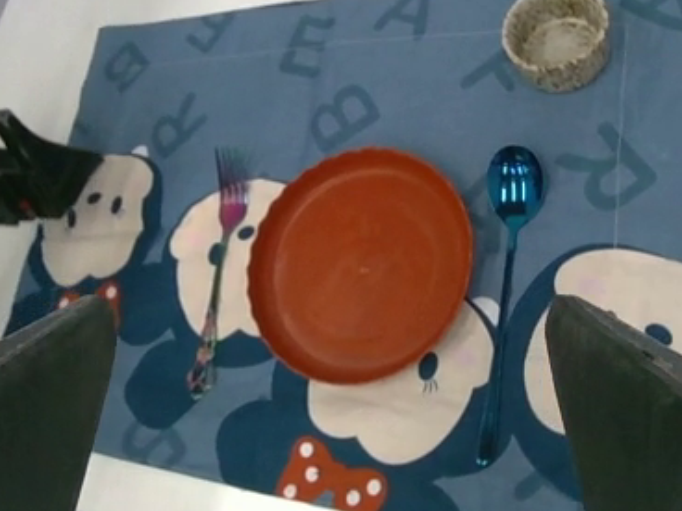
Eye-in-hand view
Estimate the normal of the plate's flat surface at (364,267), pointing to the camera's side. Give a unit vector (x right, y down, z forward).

[-0.44, -0.29, -0.85]

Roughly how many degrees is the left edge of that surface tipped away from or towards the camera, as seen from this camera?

away by 25°

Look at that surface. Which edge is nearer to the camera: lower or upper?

lower

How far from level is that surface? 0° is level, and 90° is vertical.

2°

